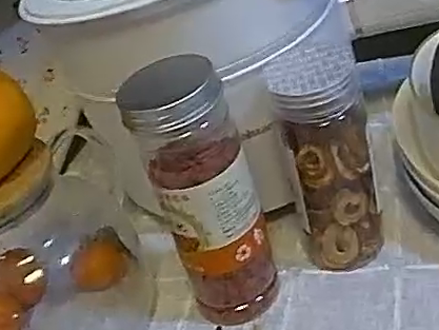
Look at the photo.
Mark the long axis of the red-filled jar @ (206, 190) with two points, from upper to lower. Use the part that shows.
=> (157, 61) and (244, 322)
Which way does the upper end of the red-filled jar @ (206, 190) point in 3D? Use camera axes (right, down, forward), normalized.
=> (-0.28, -0.84, -0.46)
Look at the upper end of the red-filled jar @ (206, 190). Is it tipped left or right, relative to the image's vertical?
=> left
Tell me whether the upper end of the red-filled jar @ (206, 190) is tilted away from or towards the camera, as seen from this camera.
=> towards
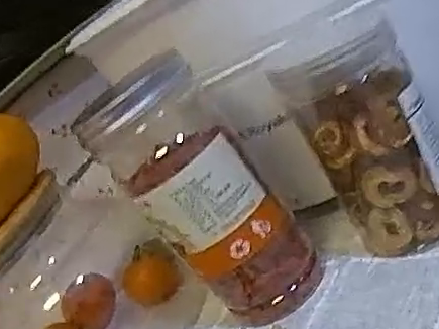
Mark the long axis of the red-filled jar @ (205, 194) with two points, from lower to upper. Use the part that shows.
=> (295, 309) and (117, 83)
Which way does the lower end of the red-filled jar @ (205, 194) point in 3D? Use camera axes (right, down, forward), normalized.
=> (0.57, 0.78, 0.27)
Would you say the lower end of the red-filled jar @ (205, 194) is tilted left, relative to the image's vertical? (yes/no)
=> no
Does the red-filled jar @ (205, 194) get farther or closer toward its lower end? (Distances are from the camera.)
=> farther
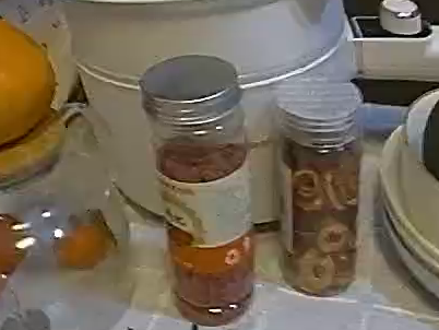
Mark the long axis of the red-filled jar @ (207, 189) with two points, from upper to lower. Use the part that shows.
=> (187, 55) and (215, 324)
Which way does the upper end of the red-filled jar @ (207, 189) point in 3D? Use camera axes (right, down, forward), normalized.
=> (-0.08, -0.89, -0.45)
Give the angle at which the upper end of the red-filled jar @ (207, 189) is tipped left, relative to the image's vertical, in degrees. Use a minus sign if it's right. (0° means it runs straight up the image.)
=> 6
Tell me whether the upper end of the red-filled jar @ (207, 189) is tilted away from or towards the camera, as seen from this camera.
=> towards
